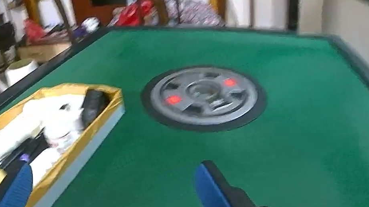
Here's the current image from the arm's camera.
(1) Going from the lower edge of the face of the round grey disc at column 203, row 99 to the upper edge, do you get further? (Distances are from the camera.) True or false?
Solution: true
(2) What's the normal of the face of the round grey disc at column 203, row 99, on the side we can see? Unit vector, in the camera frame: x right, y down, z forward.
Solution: [-0.02, -0.84, -0.54]
